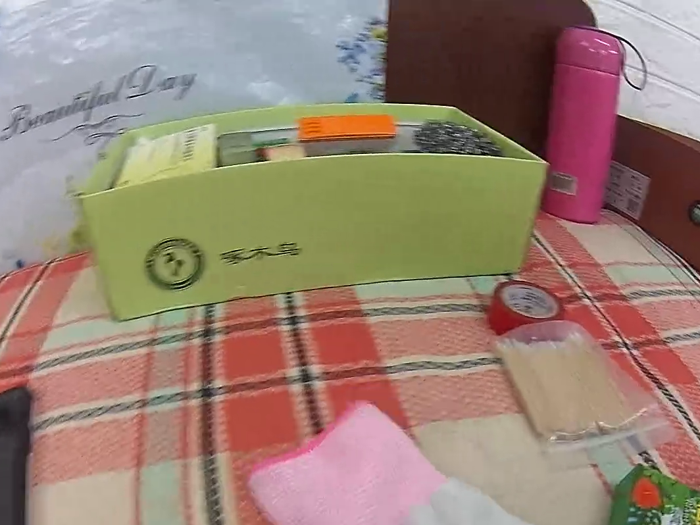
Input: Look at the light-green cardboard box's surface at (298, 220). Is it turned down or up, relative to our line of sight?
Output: Down.
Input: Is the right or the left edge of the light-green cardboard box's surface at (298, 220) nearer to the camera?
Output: Left.
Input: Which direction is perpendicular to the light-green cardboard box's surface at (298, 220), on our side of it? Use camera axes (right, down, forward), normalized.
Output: x=0.21, y=0.50, z=-0.84
